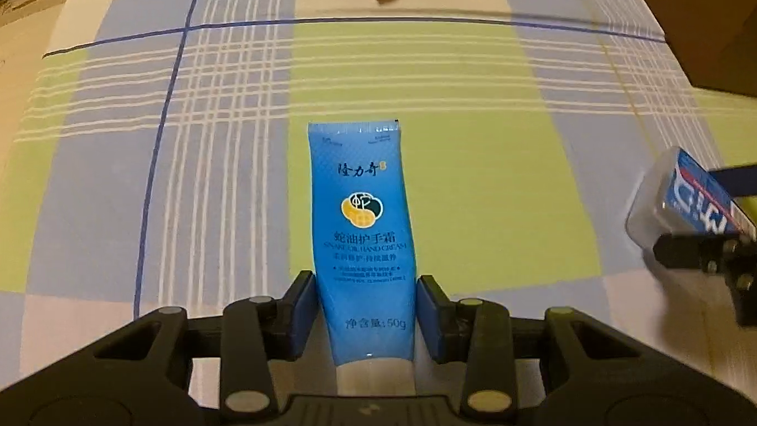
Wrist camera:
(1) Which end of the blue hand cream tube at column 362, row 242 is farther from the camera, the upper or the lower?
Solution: Upper.
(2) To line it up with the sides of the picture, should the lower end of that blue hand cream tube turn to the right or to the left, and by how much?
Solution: Turn it left by 6°.
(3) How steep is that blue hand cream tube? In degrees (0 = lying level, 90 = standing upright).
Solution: 8°.
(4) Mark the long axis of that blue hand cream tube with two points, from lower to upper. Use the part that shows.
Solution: column 374, row 365 and column 350, row 119
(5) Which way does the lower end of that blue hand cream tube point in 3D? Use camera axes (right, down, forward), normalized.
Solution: x=0.10, y=0.97, z=-0.21
